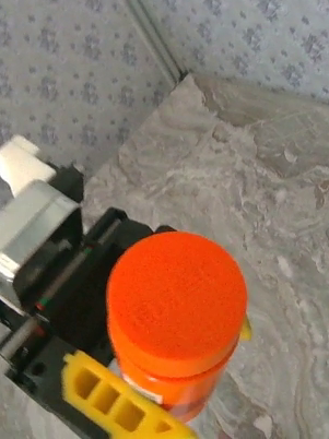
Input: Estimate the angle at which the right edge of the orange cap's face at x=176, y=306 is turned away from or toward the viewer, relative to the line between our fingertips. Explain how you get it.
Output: Normal (right, down, forward): x=0.03, y=-0.52, z=-0.86
Line between the fingertips: x=1.00, y=-0.02, z=-0.03
Result: 4° away.
